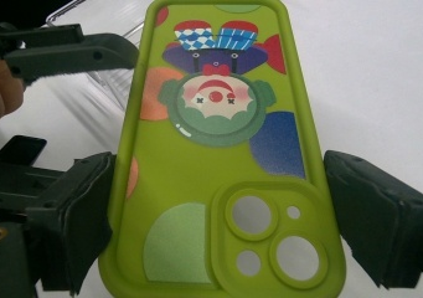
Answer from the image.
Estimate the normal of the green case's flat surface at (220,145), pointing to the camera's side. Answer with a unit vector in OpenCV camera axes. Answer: x=0.02, y=-0.46, z=-0.89
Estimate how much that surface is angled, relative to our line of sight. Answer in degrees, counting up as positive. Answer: 28
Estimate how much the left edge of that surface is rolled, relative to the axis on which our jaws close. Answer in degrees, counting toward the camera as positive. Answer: -3
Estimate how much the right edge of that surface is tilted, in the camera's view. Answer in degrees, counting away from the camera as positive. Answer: 3
